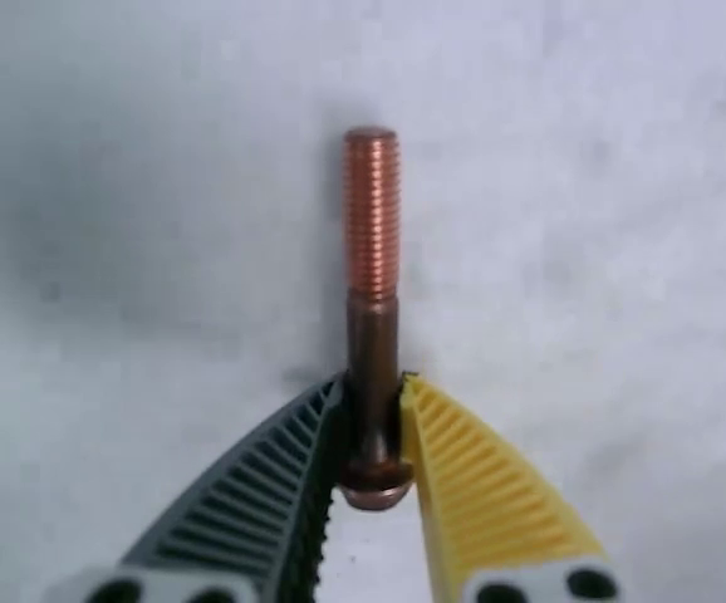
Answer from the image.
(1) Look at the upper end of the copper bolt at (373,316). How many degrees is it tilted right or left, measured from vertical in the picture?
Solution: Left by 1°.
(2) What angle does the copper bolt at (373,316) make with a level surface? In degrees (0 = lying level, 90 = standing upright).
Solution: 7°.
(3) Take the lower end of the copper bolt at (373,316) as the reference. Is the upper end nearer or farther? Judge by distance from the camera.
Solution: Nearer.
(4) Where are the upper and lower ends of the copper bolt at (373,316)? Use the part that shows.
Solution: (371,127) and (375,509)
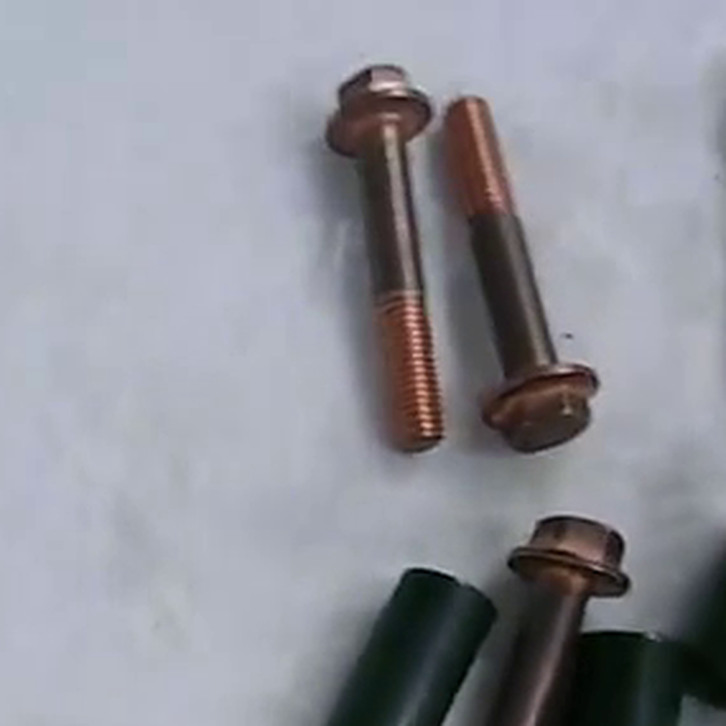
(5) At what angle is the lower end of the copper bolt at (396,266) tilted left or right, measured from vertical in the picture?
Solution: Right by 7°.
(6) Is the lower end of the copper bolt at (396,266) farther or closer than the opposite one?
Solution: Closer.
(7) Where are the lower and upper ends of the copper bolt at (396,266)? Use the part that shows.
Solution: (419,450) and (370,67)
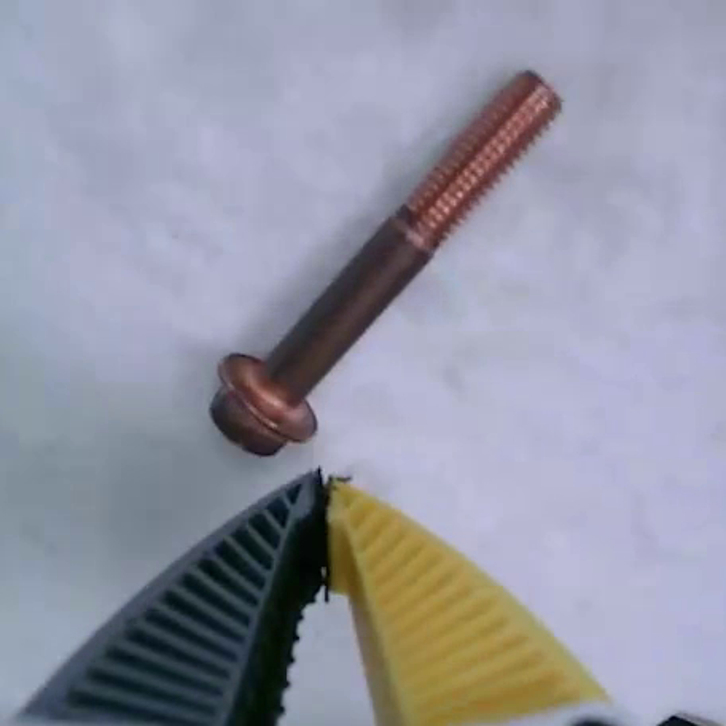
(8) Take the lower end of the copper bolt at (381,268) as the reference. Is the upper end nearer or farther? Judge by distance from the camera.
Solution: Nearer.
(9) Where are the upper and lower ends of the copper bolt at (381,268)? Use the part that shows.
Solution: (545,82) and (229,439)
